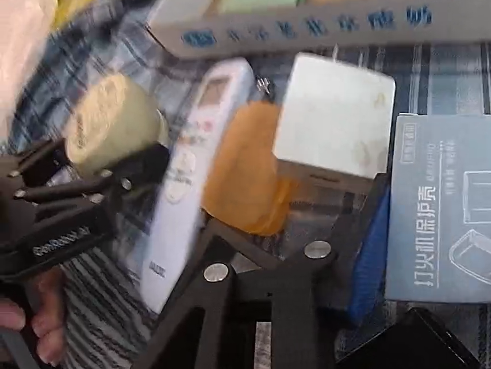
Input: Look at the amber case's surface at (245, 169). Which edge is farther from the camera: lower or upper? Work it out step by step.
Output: Normal (right, down, forward): (-0.57, -0.34, -0.75)
Result: upper
